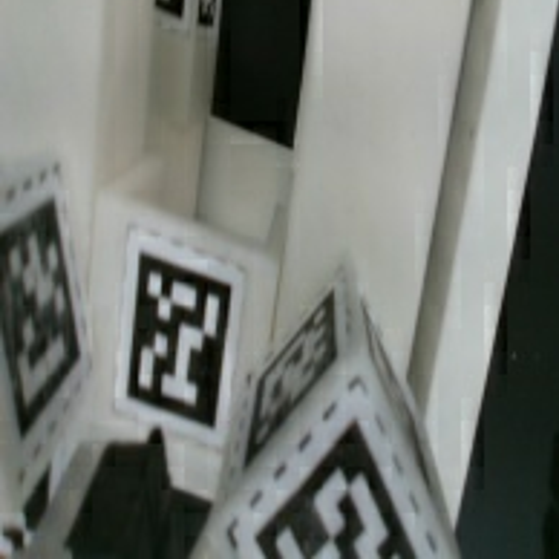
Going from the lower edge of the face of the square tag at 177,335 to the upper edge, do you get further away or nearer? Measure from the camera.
Nearer.
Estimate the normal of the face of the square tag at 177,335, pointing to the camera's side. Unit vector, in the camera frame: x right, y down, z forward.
(-0.06, 0.29, -0.96)
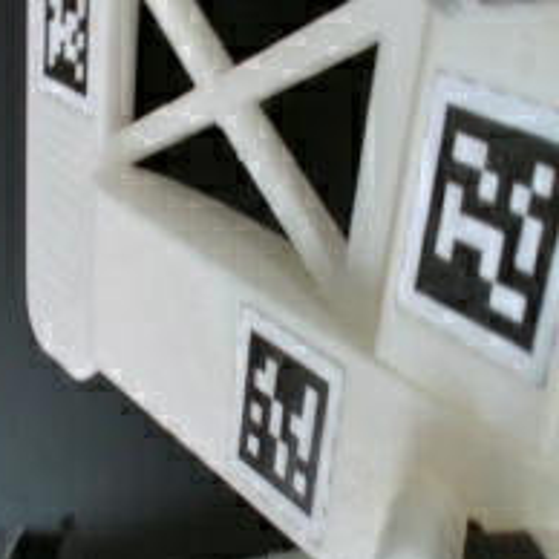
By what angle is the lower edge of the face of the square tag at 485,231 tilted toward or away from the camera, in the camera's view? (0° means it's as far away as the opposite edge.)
Away by 6°.
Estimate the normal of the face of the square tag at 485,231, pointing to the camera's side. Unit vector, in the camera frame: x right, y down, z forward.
(-0.40, 0.16, -0.90)
